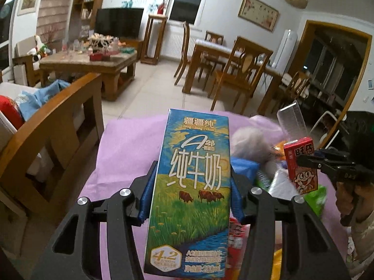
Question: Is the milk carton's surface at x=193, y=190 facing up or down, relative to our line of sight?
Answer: Up

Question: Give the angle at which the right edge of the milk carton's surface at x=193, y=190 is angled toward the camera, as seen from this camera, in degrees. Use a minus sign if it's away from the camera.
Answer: -5

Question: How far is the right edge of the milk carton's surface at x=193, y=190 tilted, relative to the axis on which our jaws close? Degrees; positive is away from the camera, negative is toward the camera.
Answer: 3

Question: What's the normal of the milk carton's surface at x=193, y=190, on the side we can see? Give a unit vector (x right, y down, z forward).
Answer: (0.04, -0.52, -0.85)

